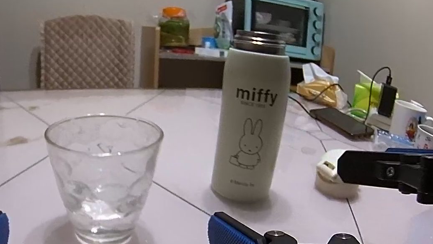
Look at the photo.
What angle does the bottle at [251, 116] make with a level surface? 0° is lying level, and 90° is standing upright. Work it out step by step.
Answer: Ends: lower [235, 200]; upper [261, 32]
Axis, upper to lower (right, down, forward): x=-0.13, y=0.95, z=0.27
Up: x=0.11, y=-0.95, z=-0.28
Result: 89 degrees
